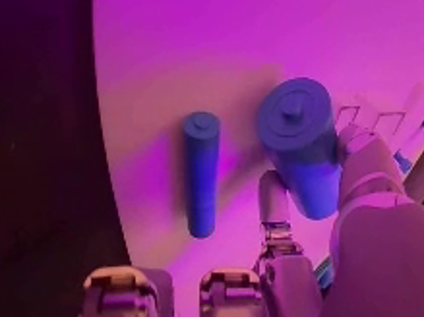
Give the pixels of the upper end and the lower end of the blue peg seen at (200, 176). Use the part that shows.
(202, 112) and (201, 238)
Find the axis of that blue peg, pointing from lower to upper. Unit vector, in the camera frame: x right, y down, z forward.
x=0.04, y=-0.79, z=-0.61
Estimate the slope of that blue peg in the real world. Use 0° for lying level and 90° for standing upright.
1°.
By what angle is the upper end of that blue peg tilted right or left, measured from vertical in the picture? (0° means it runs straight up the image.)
Right by 1°.
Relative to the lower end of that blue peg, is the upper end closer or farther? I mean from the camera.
Closer.
